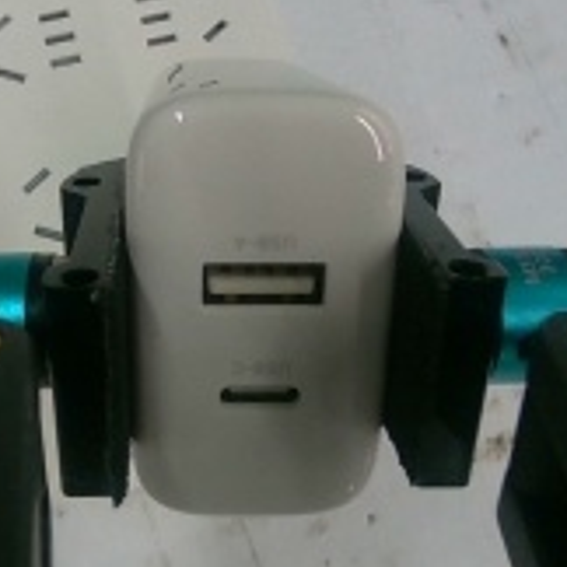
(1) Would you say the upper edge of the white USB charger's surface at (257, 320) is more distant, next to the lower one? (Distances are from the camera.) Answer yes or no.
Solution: No.
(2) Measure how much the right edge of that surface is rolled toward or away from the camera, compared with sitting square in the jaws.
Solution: Toward the camera by 4°.
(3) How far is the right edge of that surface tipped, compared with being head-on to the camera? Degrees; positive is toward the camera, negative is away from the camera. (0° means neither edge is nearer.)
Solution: -1
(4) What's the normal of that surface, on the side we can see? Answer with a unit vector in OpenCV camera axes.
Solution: (0.05, 0.33, -0.94)
